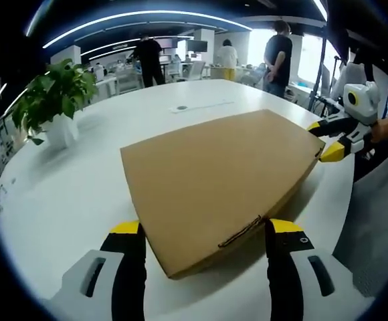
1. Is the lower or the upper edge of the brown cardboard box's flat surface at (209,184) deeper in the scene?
the upper edge
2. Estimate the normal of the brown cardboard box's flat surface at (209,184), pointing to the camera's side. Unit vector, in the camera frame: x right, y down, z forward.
x=-0.03, y=-0.74, z=-0.67
